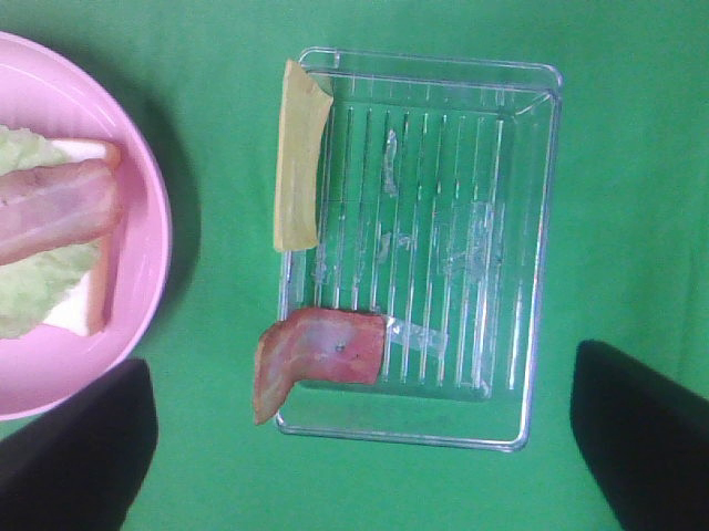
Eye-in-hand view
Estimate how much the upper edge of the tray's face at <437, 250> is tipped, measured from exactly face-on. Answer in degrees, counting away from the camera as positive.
-5
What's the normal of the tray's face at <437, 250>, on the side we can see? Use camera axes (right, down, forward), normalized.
[0.02, 0.12, -0.99]
